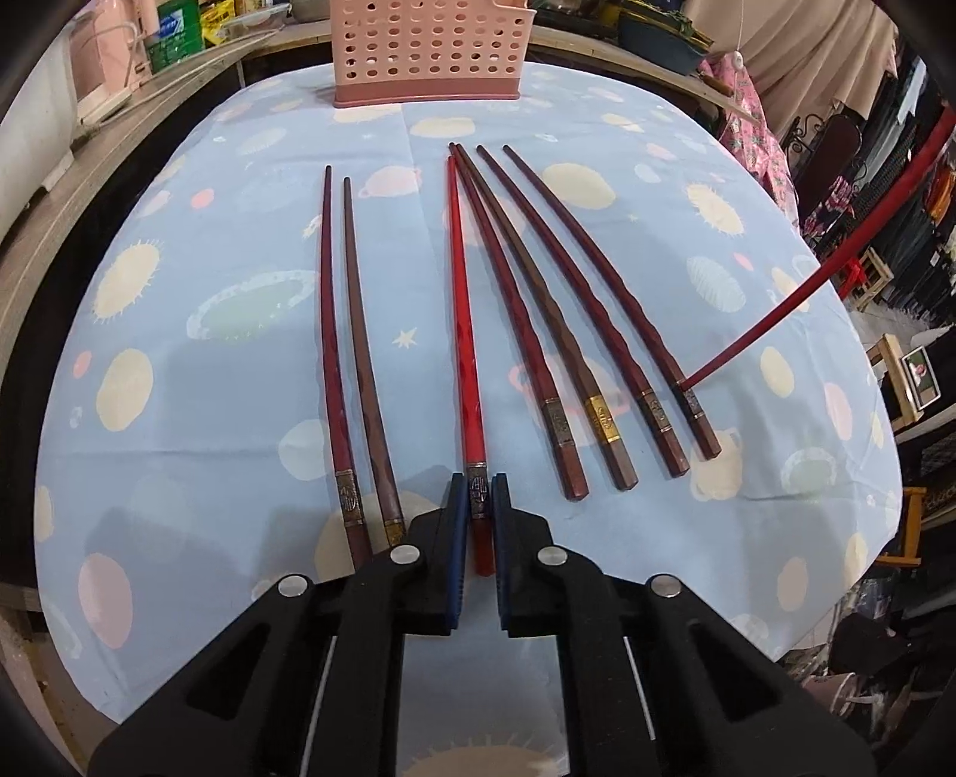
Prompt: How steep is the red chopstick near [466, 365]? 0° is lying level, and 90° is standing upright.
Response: 0°.

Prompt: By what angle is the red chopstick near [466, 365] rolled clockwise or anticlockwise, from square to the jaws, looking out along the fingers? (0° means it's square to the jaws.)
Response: 7° anticlockwise.

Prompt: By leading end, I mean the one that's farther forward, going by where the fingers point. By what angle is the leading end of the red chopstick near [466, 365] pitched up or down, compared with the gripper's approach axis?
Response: 50° up.

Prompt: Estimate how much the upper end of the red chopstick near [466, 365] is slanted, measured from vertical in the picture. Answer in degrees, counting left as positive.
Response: 5

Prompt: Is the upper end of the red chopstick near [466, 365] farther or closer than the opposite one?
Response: Farther.

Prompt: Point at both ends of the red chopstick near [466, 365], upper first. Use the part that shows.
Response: [449, 155] and [486, 576]

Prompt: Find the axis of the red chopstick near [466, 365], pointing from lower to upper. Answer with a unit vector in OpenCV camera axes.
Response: (-0.09, -0.91, 0.41)

